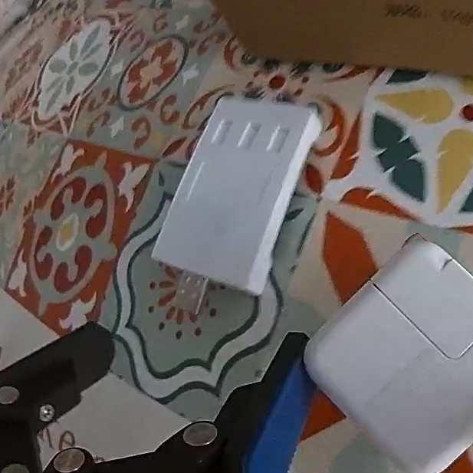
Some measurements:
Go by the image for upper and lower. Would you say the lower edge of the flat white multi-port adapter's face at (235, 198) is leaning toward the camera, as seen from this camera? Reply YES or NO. YES
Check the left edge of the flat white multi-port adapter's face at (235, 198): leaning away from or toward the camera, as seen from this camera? away from the camera
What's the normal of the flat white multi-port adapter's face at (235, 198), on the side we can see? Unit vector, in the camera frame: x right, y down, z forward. (-0.45, -0.33, -0.83)
